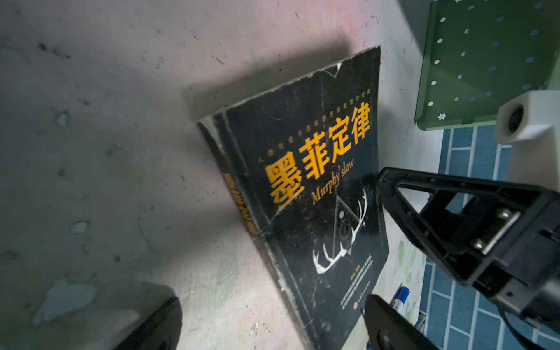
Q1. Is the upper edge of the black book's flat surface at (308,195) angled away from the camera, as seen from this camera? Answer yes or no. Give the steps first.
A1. Normal (right, down, forward): [0.67, 0.09, -0.73]
Result: no

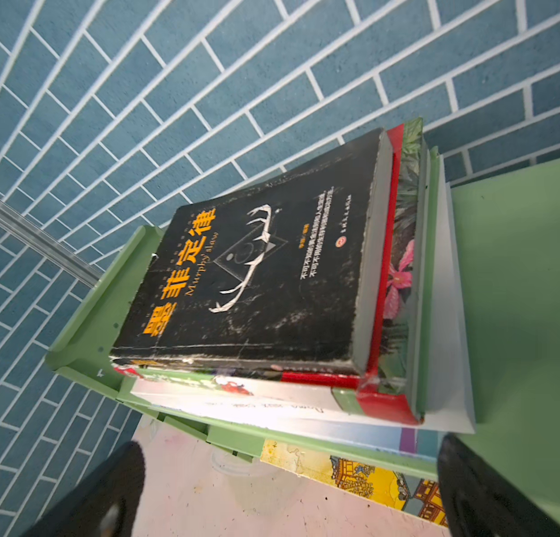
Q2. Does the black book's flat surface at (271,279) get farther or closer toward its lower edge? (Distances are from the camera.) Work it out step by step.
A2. Normal (right, down, forward): [-0.56, -0.55, -0.62]
Result: closer

